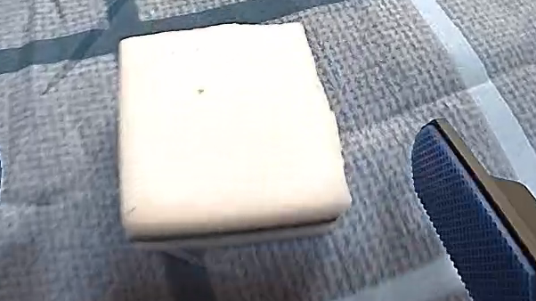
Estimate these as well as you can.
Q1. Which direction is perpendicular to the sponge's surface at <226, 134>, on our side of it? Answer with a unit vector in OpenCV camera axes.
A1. [0.08, -0.39, -0.92]

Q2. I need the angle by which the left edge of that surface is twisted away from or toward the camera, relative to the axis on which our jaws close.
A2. 2 deg away from the camera

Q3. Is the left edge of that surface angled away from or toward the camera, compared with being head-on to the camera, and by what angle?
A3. 1 deg toward the camera

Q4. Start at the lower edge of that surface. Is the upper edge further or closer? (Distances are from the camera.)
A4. further

